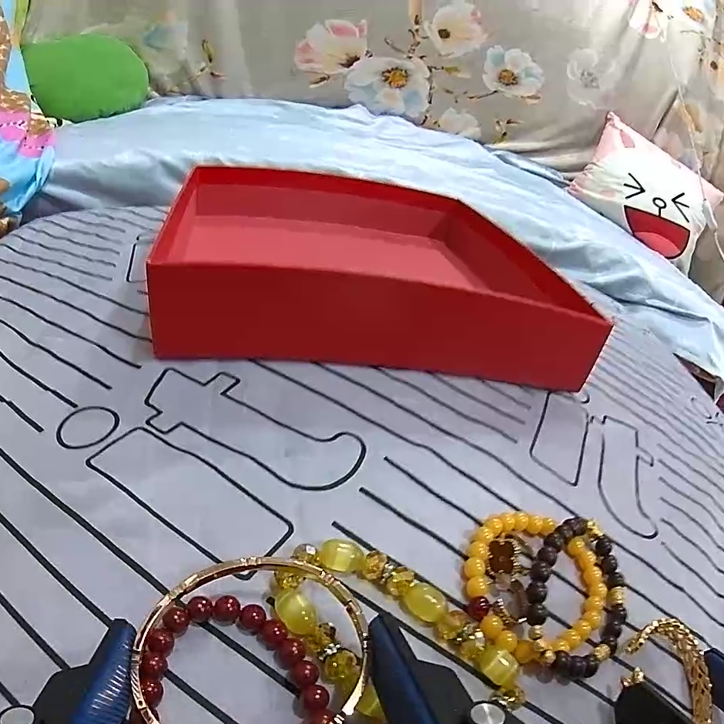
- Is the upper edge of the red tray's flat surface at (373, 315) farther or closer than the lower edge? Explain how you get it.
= Normal (right, down, forward): [0.21, 0.59, -0.78]
Result: closer
